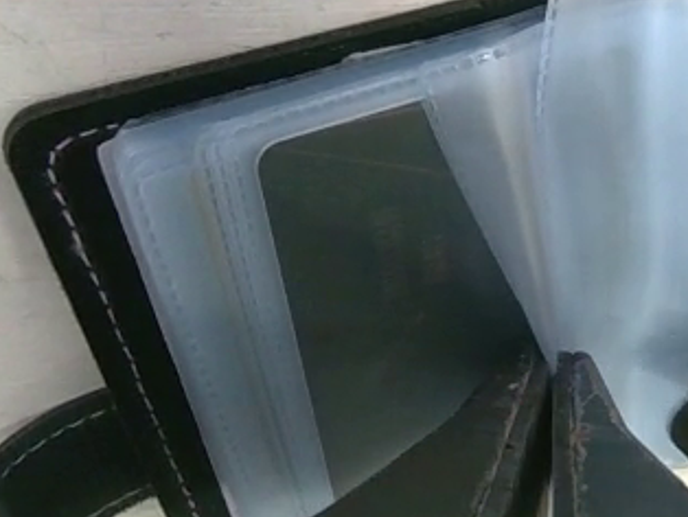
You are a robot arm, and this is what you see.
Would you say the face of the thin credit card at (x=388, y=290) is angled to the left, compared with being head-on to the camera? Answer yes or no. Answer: No
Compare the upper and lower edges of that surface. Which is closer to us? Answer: The upper edge
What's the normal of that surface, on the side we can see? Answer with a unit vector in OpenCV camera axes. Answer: [0.25, 0.49, -0.83]
